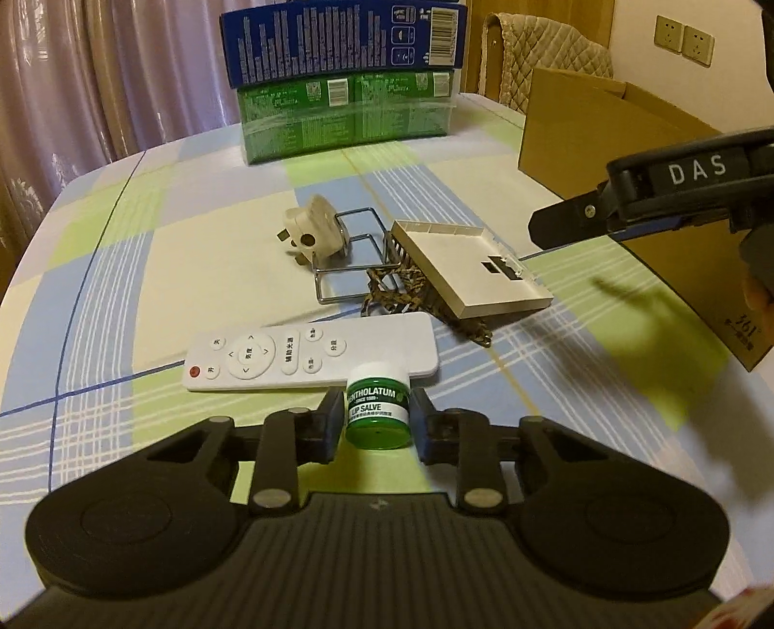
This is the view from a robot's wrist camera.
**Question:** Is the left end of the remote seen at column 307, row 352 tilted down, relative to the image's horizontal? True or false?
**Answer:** True.

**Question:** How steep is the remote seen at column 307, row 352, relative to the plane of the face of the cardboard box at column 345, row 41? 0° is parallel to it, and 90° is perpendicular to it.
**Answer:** 13 degrees.

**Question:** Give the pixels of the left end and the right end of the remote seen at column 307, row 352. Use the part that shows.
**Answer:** column 181, row 371 and column 434, row 331

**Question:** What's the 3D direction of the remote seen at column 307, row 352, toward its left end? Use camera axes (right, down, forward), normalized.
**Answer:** (-0.98, 0.17, -0.04)

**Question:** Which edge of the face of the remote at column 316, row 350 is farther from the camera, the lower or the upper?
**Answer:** Upper.

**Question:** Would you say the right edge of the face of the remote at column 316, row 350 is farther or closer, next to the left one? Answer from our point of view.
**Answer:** Closer.

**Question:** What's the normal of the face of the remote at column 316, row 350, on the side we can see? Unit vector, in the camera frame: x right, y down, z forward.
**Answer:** (-0.07, -0.63, -0.77)

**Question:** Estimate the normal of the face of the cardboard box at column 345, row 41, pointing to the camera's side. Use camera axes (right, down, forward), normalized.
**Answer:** (0.37, 0.71, -0.60)

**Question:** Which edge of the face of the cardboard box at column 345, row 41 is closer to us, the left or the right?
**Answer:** Left.

